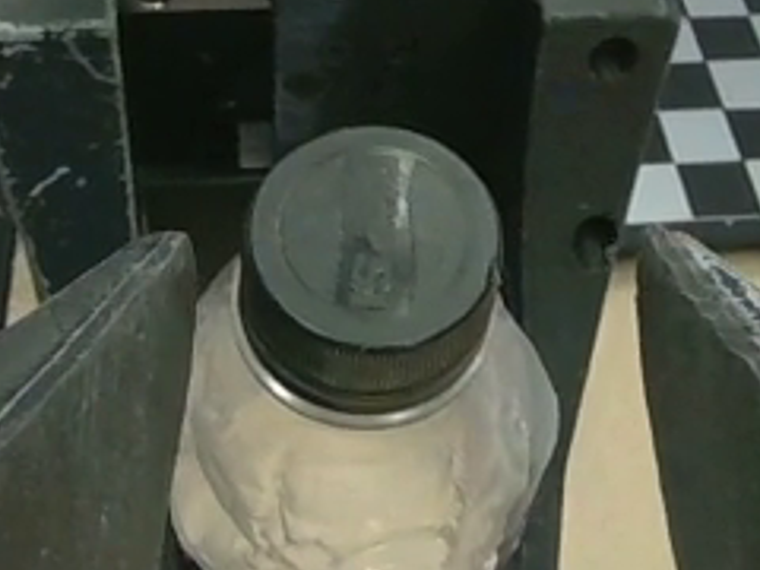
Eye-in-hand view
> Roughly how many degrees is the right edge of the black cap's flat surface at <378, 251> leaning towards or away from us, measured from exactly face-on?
4° away
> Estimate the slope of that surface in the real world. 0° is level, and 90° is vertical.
6°
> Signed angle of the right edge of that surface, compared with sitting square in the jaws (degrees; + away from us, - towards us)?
5
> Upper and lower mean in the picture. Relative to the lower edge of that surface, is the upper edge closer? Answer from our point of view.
no
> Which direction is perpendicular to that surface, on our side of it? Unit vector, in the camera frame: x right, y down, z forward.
x=0.05, y=-0.47, z=-0.88
